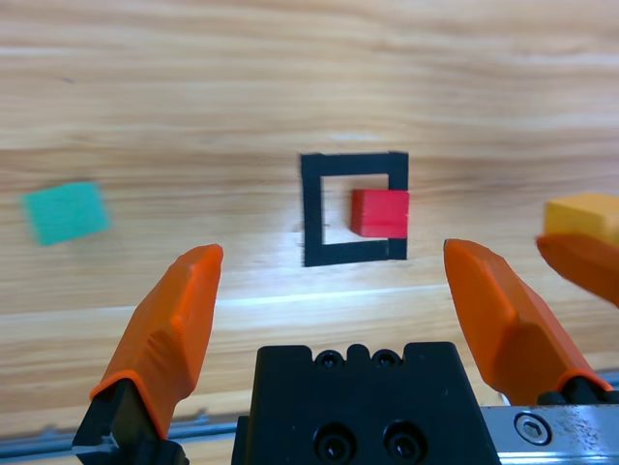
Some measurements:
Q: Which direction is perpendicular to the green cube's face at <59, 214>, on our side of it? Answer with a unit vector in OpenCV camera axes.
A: (0.15, 0.13, -0.98)
